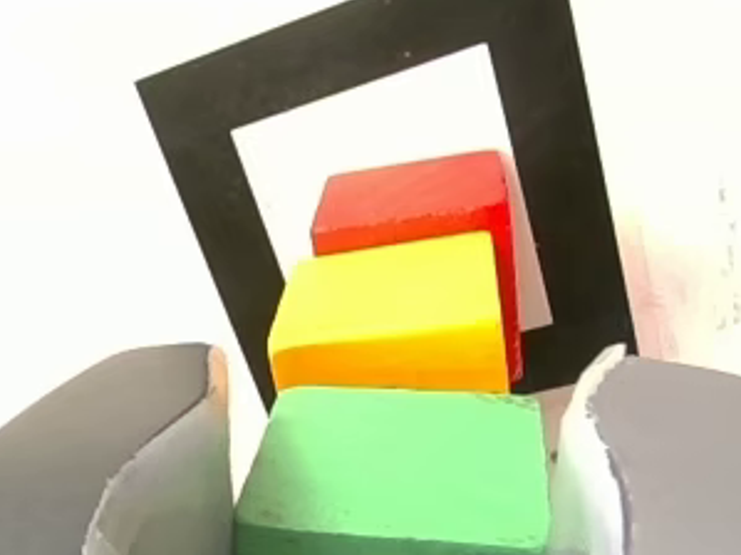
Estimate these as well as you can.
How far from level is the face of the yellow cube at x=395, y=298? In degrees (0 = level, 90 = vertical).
86°
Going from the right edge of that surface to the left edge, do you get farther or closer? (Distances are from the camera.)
farther
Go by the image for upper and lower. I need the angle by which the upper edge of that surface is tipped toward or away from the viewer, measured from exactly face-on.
64° away
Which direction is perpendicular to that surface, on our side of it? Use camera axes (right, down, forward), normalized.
[-0.16, -0.89, -0.42]
